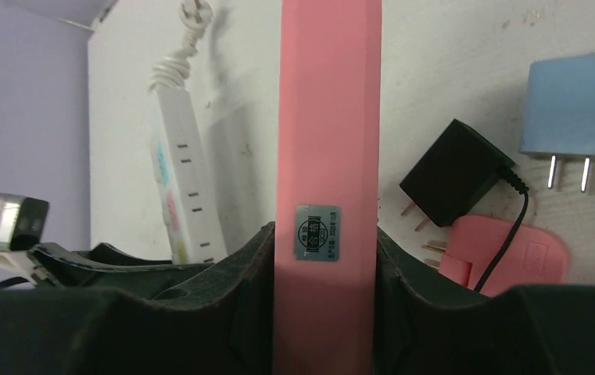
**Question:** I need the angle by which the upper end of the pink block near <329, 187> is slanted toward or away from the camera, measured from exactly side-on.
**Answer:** toward by 1 deg

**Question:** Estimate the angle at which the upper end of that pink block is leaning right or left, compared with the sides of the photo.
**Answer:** 0 deg

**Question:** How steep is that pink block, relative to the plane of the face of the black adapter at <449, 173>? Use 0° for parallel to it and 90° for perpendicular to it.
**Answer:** 2 deg

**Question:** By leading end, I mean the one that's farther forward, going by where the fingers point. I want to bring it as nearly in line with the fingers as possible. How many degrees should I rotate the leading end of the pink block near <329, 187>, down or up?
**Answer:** turn it down by 41 deg

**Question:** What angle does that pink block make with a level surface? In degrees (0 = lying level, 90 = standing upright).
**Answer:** 3 deg

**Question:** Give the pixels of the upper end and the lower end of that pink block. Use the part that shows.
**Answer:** <327, 0> and <330, 374>

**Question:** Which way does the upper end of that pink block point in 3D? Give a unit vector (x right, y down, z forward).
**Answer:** x=-0.01, y=-1.00, z=-0.01

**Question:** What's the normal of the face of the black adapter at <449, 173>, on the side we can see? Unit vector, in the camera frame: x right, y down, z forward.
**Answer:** x=-0.71, y=-0.03, z=-0.70

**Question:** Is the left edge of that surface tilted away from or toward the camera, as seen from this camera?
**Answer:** away

